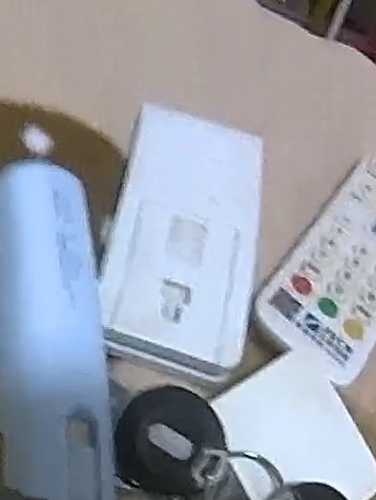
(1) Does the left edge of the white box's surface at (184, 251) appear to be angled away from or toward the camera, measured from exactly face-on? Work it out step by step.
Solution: Normal (right, down, forward): x=0.29, y=-0.61, z=-0.74
Result: Toward
